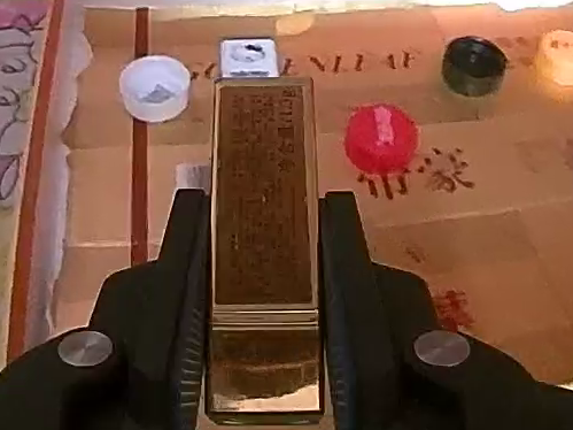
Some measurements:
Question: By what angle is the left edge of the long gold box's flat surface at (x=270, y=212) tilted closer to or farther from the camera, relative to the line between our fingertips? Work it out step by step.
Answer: Normal (right, down, forward): x=0.04, y=-0.39, z=-0.92
Line between the fingertips: x=1.00, y=0.00, z=0.03
Result: 0°

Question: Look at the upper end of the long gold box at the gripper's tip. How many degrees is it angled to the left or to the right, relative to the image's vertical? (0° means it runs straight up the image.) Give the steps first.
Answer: Ends: upper (x=270, y=72); lower (x=258, y=424)
Result: Right by 2°

